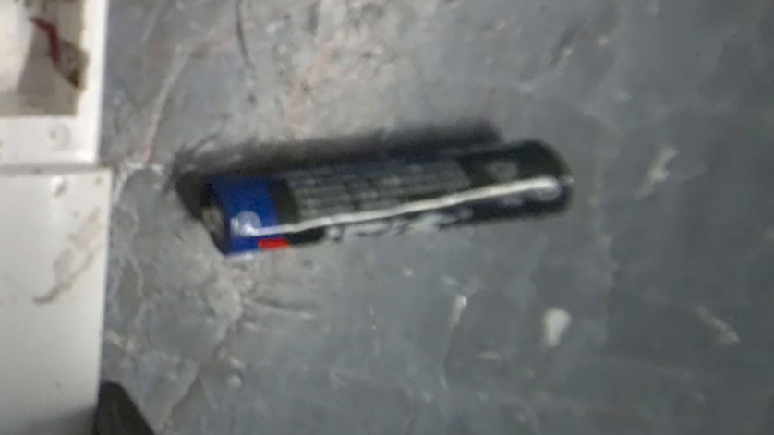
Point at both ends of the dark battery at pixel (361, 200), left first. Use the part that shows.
(201, 221) and (570, 174)
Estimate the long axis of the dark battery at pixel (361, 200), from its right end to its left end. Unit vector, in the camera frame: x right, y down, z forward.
[-0.82, 0.18, -0.55]
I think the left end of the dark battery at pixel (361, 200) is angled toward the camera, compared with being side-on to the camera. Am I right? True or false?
true
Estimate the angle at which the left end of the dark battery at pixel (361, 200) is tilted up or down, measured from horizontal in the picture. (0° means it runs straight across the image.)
7 deg down
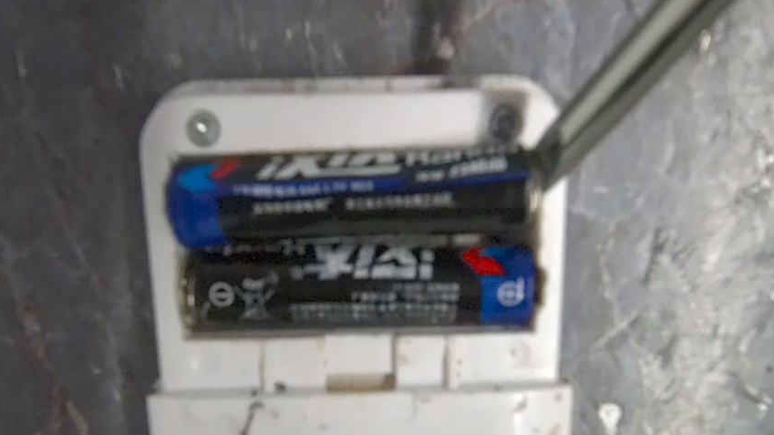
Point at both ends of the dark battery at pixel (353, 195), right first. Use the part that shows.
(538, 187) and (167, 204)
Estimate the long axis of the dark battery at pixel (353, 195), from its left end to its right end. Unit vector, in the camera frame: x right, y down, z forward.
[1.00, -0.04, -0.05]
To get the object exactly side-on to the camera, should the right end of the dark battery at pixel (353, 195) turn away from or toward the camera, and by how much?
turn it 6 deg away from the camera
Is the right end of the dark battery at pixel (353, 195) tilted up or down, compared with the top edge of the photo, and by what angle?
3 deg up
